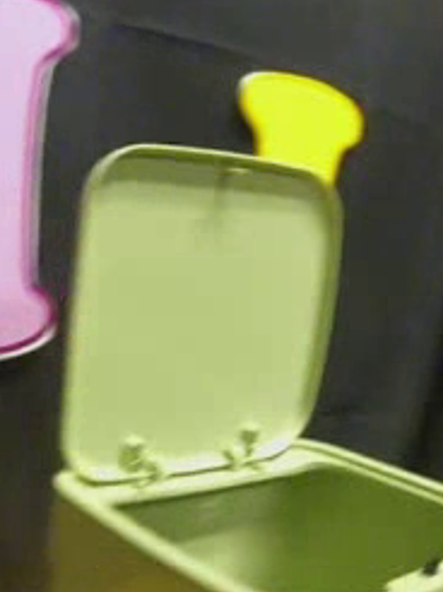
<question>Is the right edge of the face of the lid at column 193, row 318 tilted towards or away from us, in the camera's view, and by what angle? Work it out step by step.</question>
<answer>Normal (right, down, forward): (0.65, 0.19, -0.74)
Result: Away from us by 39 deg</answer>
